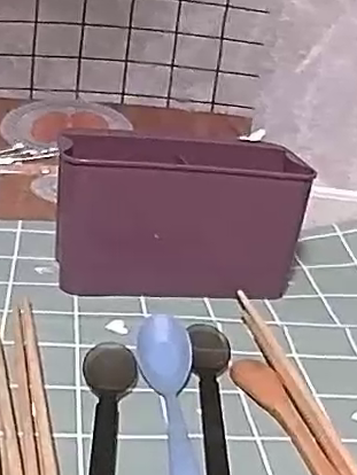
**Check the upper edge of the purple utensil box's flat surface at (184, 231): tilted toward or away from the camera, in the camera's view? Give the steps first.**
Normal (right, down, forward): (0.21, 0.40, -0.89)
Result: Toward.

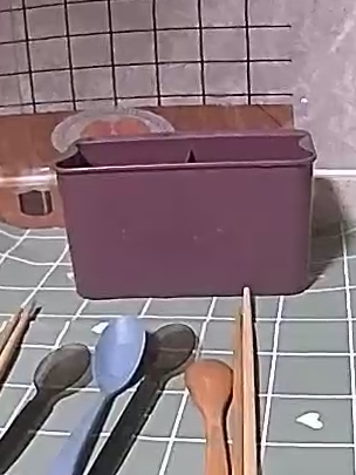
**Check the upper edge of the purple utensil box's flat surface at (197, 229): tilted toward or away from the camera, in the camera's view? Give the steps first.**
Normal (right, down, forward): (-0.10, 0.38, -0.92)
Result: Toward.

